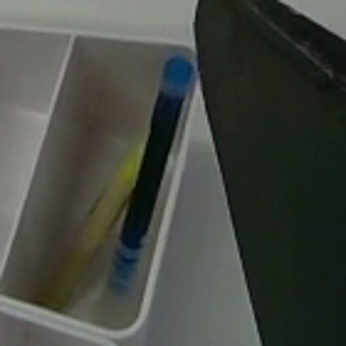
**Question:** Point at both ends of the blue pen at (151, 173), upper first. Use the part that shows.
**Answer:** (183, 56) and (117, 296)

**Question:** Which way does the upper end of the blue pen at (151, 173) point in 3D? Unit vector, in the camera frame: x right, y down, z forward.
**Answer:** (0.23, -0.72, -0.66)

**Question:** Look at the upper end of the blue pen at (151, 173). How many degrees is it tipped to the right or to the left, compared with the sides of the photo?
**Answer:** right by 15 degrees

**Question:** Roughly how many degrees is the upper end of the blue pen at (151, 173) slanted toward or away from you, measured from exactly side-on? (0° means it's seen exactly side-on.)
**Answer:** toward by 42 degrees

